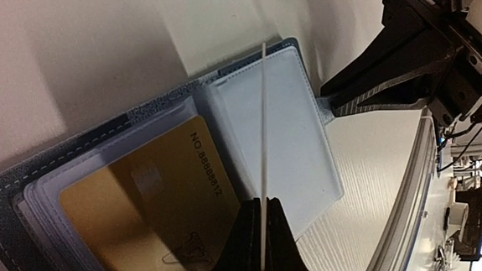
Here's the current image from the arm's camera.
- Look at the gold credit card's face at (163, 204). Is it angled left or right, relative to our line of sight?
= Right.
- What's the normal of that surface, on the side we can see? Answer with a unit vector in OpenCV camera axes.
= x=0.68, y=0.02, z=-0.74
